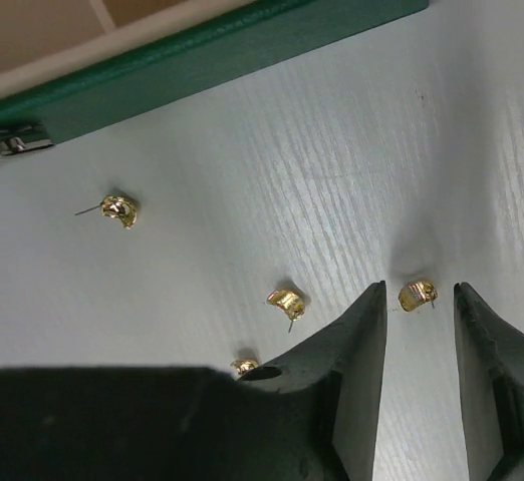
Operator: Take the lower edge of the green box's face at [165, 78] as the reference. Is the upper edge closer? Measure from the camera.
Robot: yes
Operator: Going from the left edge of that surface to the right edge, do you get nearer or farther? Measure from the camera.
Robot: farther
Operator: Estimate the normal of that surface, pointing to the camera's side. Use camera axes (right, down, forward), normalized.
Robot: [0.39, 0.90, 0.19]
